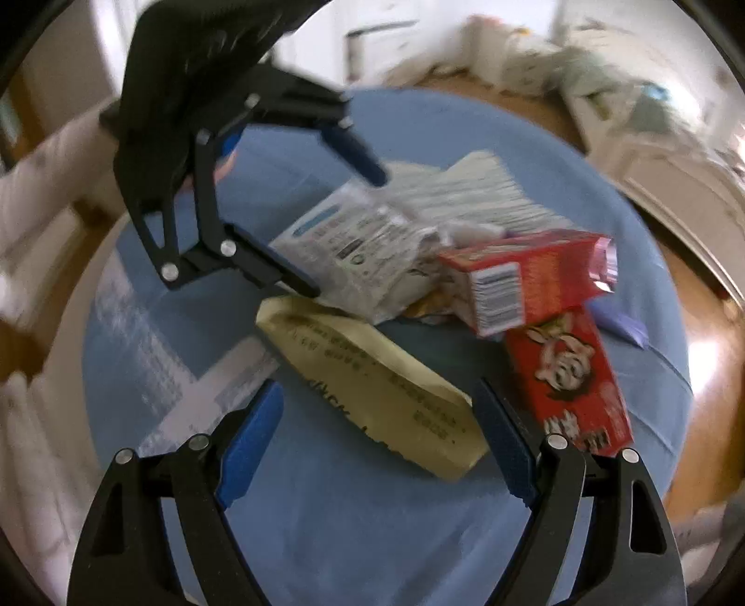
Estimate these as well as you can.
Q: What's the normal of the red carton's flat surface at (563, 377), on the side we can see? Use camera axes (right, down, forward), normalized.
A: x=-0.39, y=-0.19, z=-0.90
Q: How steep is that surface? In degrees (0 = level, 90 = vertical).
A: 26°
